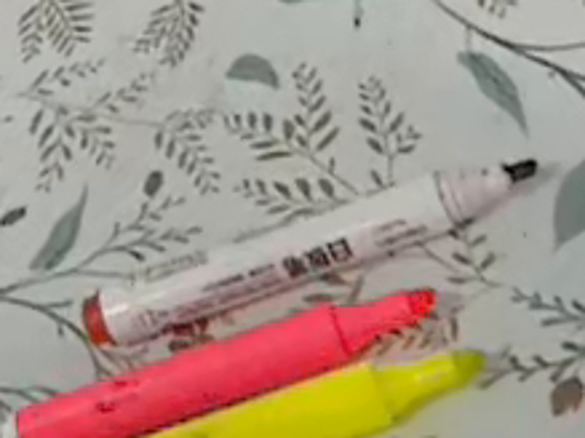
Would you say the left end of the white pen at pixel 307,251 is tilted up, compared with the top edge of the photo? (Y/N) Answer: N
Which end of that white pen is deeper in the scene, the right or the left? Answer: Left
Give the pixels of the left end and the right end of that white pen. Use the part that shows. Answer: 86,333 and 536,166
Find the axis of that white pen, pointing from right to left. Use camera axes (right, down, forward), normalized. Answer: x=-0.92, y=0.34, z=0.16
